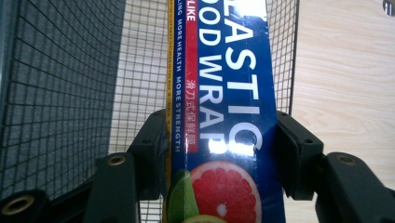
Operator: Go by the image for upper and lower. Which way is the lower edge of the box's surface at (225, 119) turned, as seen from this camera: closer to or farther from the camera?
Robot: closer
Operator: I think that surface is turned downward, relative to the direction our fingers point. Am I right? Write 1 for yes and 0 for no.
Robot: 0
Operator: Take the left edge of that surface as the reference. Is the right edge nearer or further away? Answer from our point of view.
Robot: further away
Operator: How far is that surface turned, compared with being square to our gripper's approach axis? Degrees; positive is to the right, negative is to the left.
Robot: 13
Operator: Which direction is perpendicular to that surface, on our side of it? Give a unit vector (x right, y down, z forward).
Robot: [0.19, -0.22, -0.96]
